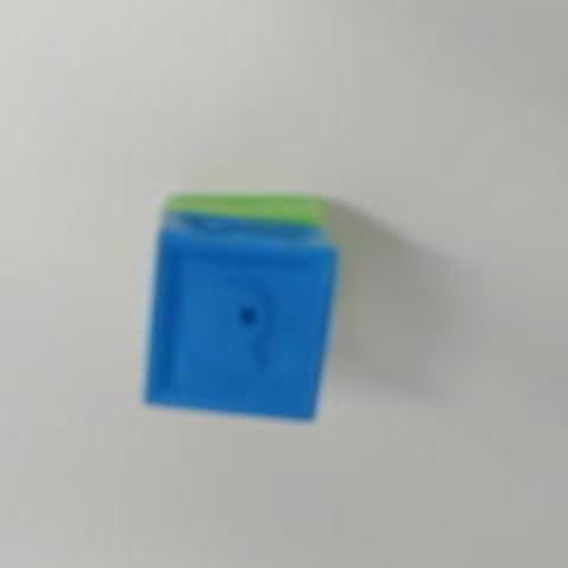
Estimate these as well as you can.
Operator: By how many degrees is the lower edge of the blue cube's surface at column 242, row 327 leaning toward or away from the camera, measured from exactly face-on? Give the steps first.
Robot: Normal (right, down, forward): [0.06, 0.07, -1.00]
Result: 6° away from the camera
